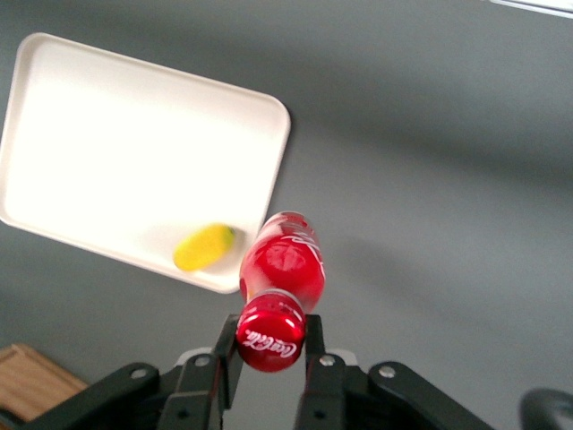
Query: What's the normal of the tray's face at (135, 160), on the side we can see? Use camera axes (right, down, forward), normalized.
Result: (-0.09, 0.09, -0.99)
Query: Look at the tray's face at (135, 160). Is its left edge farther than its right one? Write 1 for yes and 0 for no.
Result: 1
